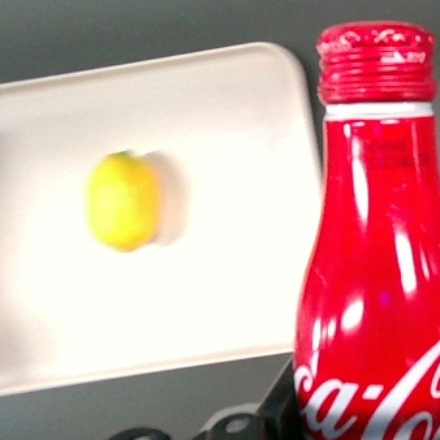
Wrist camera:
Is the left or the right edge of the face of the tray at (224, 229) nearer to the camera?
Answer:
the right edge
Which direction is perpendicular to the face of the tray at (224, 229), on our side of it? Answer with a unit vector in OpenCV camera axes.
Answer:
[-0.38, 0.10, -0.92]
